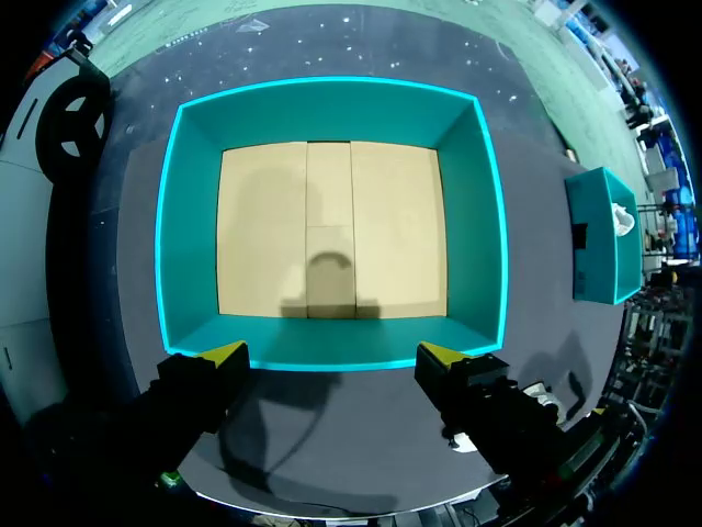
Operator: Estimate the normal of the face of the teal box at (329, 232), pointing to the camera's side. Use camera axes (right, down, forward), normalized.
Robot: (0.07, 0.02, -1.00)
